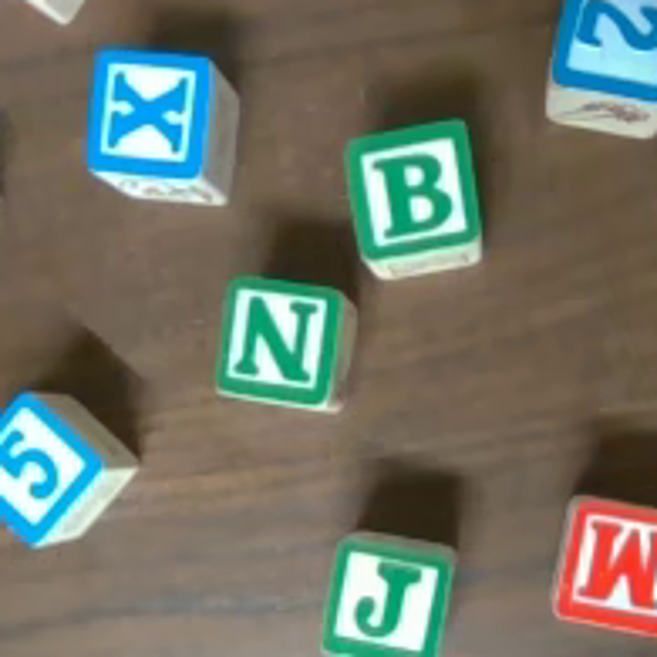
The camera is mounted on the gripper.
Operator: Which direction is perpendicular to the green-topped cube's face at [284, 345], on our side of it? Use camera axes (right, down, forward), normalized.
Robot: [-0.17, -0.11, -0.98]
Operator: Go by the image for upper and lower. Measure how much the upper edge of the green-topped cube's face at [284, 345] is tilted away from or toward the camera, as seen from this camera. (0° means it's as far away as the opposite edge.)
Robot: 6 deg away
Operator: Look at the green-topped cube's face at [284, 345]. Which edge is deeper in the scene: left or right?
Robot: Left
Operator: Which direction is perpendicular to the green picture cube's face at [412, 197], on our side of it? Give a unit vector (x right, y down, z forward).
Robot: [-0.15, -0.10, -0.98]
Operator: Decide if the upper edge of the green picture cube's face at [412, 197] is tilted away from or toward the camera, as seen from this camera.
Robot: Away
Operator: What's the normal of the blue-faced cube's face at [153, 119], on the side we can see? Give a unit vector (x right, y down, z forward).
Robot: [-0.17, -0.10, -0.98]
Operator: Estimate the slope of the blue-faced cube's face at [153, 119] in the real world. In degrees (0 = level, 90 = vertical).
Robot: 1 deg
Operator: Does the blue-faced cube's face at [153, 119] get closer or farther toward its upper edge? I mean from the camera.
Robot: Farther
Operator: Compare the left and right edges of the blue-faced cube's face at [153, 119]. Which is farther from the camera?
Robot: Left
